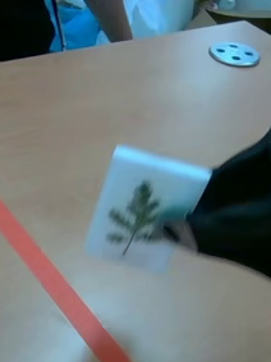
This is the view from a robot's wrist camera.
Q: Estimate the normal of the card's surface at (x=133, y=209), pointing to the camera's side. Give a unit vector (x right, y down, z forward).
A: [-0.08, 0.53, -0.85]
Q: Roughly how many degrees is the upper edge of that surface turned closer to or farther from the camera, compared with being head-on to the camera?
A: closer by 35 degrees
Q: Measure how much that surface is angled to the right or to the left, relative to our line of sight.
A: left by 5 degrees
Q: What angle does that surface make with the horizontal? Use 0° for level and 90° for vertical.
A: 87 degrees
